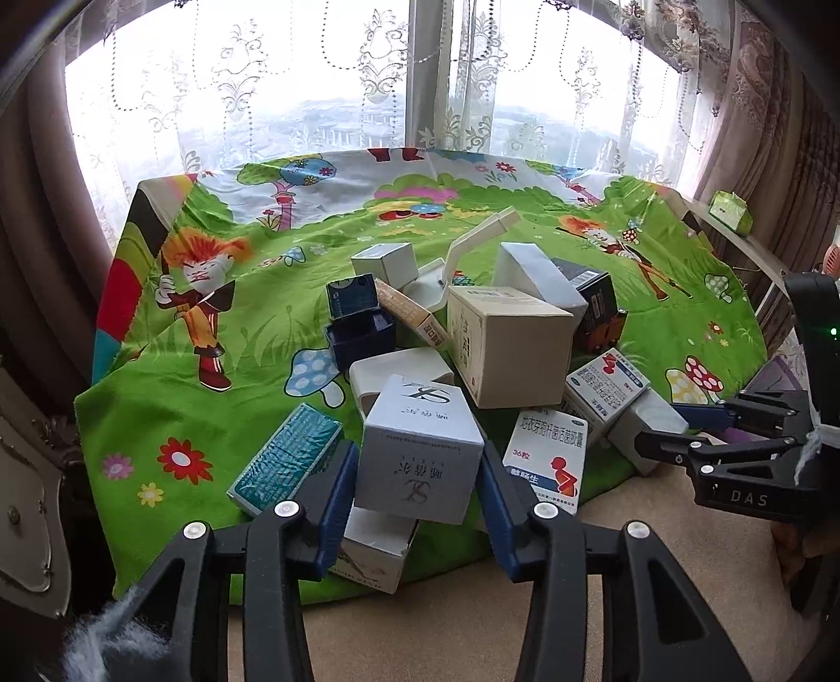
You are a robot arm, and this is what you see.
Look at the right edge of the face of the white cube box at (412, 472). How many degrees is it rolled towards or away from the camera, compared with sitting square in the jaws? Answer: Towards by 7 degrees.
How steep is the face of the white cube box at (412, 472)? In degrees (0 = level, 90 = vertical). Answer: 48 degrees.
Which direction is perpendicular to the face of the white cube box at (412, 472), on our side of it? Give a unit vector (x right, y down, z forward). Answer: x=-0.09, y=0.02, z=-1.00
